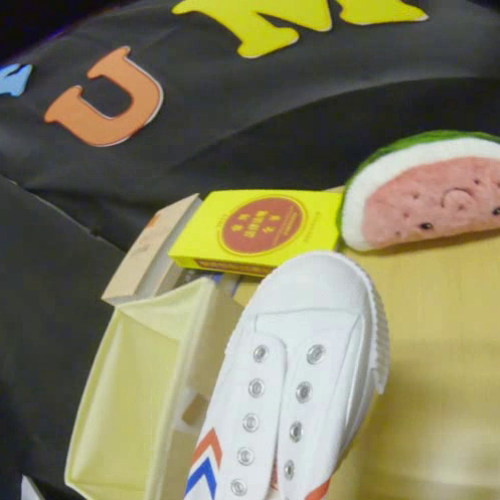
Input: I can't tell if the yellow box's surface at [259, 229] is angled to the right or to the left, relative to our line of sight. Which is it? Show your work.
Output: Normal (right, down, forward): x=-0.34, y=-0.59, z=-0.73
Result: to the left
